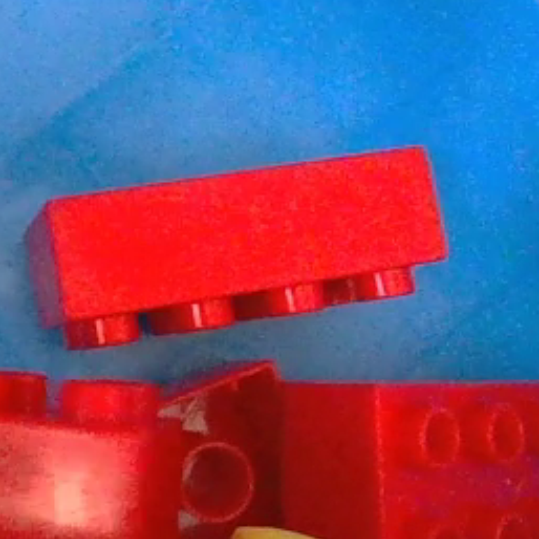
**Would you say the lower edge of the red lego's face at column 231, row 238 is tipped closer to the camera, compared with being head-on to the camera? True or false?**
true

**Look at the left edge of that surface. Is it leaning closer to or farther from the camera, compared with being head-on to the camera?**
closer to the camera

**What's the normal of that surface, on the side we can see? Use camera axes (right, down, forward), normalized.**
x=0.38, y=-0.12, z=-0.92

